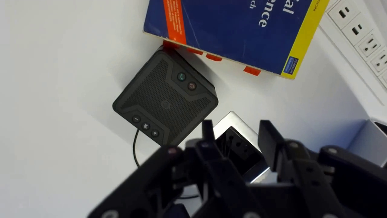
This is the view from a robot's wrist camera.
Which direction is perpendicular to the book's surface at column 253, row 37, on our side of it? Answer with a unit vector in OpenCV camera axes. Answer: x=0.04, y=0.32, z=-0.95
